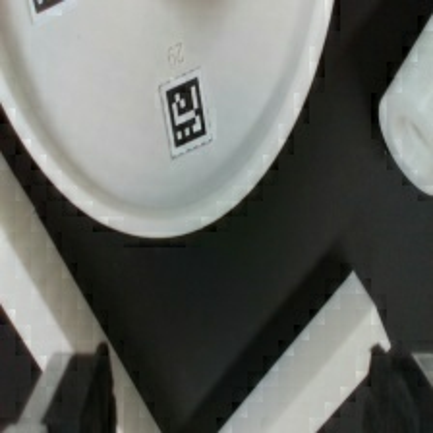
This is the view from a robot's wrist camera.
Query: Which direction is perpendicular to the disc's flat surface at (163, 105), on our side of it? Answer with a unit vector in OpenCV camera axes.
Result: (0.03, 0.31, -0.95)
